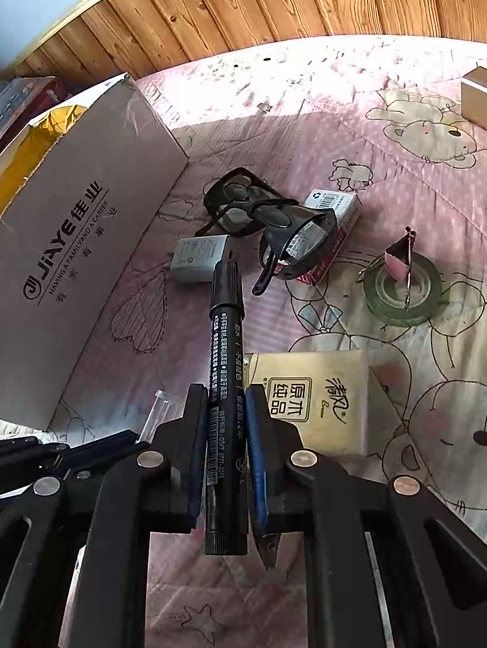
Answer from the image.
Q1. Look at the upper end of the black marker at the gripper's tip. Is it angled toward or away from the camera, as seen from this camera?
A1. Away from the camera

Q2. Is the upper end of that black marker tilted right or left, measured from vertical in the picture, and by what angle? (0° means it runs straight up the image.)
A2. 0 degrees

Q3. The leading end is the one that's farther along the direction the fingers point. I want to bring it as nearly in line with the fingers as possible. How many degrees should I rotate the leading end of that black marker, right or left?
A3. Turn it left by 1 degree

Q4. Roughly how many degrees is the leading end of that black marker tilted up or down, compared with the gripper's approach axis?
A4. Up by 33 degrees

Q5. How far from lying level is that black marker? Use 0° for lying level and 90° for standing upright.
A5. 12 degrees

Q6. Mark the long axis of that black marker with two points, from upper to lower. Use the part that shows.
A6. (227, 259) and (225, 555)

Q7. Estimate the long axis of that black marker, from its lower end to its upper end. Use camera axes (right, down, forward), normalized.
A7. x=-0.03, y=-0.77, z=0.63

